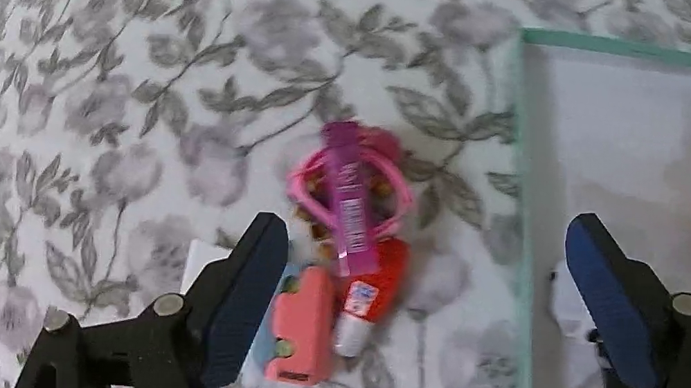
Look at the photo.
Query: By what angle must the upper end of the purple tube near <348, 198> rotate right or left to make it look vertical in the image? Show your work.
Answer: Ends: upper <339, 121>; lower <359, 275>
Result: turn it 7° right
